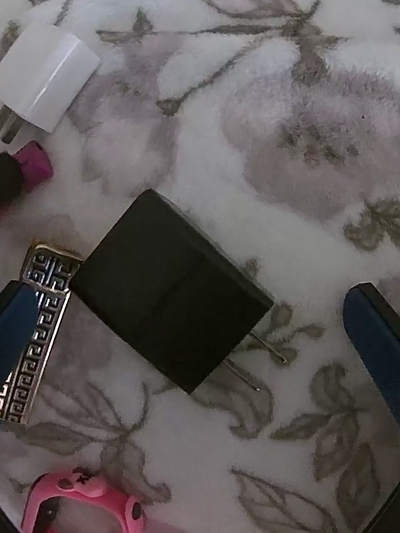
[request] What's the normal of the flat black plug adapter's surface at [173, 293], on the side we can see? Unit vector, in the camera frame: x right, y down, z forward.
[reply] x=-0.16, y=0.03, z=-0.99
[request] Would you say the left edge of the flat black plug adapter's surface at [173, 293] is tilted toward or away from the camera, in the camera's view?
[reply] Away
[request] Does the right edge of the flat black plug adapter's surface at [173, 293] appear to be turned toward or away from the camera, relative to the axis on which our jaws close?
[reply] Toward
